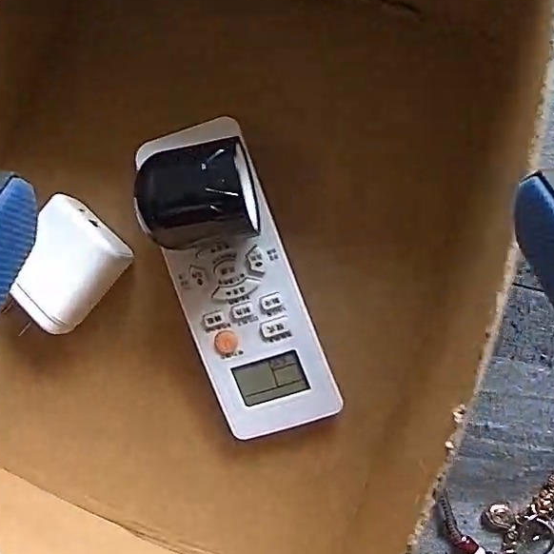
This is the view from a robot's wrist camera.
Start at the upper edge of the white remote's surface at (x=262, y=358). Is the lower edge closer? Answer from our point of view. Nope.
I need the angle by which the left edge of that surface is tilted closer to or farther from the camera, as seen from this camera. 6 degrees farther.
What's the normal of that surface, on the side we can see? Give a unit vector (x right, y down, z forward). (-0.07, 0.13, -0.99)
